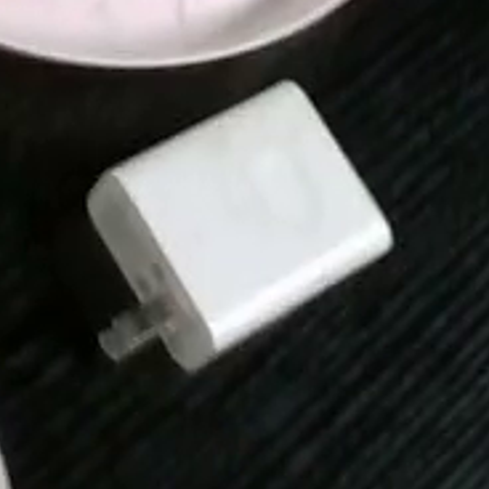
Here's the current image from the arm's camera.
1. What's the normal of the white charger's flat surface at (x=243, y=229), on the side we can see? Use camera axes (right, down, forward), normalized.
(0.24, -0.42, -0.88)
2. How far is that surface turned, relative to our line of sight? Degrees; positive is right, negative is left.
15
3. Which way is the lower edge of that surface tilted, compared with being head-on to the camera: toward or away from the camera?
Toward the camera
